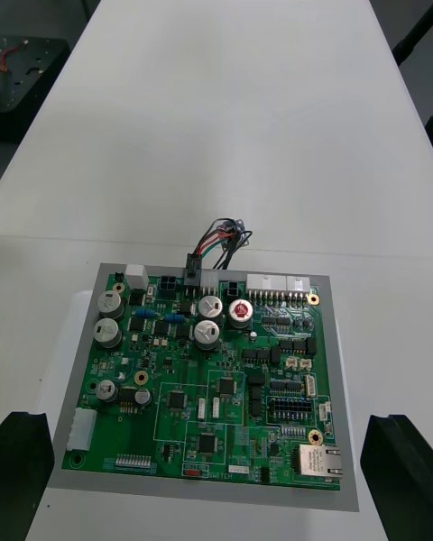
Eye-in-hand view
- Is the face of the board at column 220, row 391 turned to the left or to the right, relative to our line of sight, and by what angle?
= right by 1 deg
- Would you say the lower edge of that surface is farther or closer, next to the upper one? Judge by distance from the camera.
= closer
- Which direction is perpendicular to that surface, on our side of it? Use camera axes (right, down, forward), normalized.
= x=0.00, y=-0.48, z=-0.88
